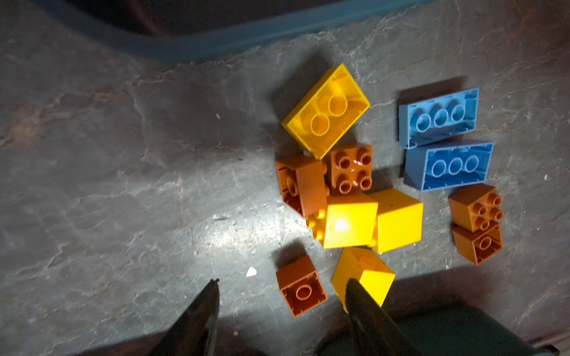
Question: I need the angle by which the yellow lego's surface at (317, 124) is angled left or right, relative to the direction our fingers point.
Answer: 13° right

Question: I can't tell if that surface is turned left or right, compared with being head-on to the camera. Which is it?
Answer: right

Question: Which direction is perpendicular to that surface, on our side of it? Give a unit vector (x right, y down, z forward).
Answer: [0.24, 0.24, -0.94]

